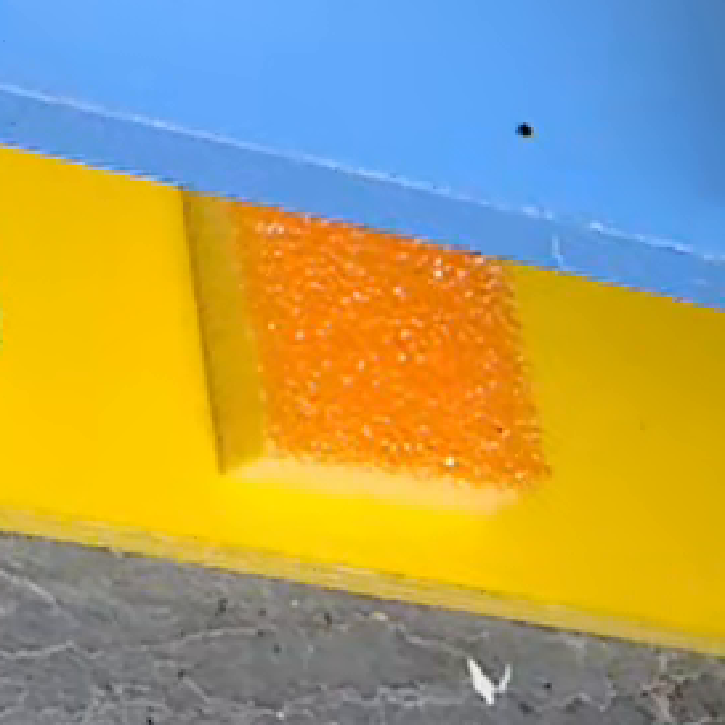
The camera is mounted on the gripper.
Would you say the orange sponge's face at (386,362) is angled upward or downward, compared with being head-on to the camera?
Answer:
up
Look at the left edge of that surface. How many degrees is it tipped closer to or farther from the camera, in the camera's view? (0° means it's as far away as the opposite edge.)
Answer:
closer by 40 deg
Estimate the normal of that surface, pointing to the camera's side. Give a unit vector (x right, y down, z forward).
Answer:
[0.61, -0.32, -0.73]
